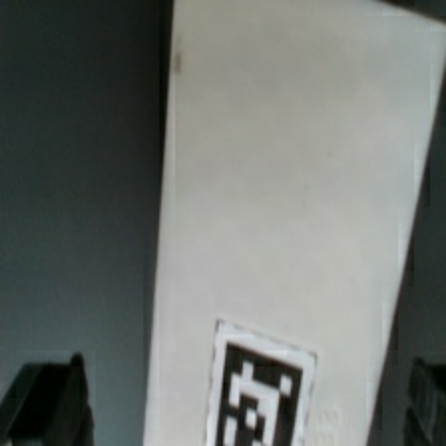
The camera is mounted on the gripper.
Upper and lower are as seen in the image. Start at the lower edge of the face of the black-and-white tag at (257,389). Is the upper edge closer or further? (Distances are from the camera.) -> Closer.
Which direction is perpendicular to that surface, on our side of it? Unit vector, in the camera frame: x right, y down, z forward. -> [-0.09, 0.26, -0.96]
